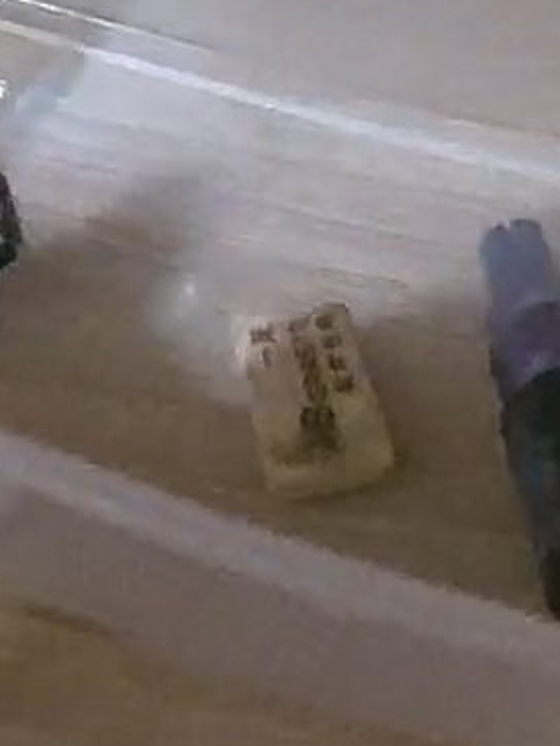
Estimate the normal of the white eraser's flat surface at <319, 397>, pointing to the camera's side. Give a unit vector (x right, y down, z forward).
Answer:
[-0.07, -0.52, -0.85]
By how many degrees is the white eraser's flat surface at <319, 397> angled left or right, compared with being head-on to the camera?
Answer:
3° left.
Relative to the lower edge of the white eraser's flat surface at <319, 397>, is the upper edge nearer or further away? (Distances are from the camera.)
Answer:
Further away.
